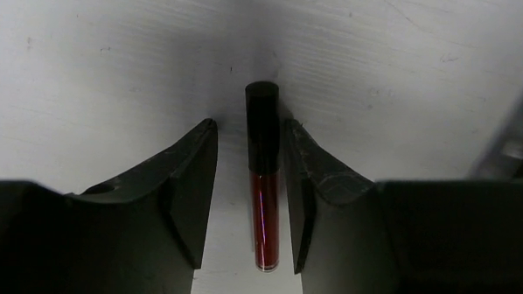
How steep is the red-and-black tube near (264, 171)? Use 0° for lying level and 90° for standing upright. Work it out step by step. Ends: lower (268, 271); upper (260, 81)
Axis, upper to lower (right, down, forward): [0.04, 0.81, 0.59]
Up: [-0.01, 0.59, -0.81]
Result: 0°
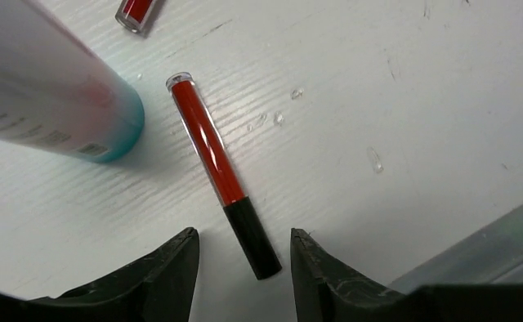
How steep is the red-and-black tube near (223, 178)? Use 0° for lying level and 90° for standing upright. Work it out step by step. Ends: upper (175, 74); lower (269, 277)
Axis, lower to upper (right, down, forward): [-0.42, -0.90, 0.11]
Up: [0.03, -0.13, -0.99]
Result: 0°
